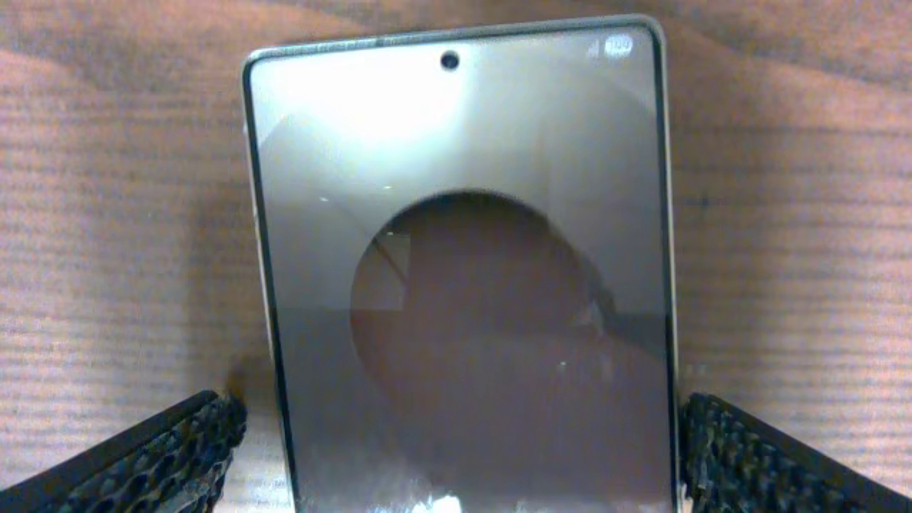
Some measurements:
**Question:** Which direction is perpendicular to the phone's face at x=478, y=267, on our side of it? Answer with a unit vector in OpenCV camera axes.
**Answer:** x=0.00, y=0.11, z=-0.99

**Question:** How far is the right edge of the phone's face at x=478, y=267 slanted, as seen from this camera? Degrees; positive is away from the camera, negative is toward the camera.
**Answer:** 2

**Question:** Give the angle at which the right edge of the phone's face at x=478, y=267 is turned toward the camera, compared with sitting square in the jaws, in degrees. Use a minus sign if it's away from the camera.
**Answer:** 0

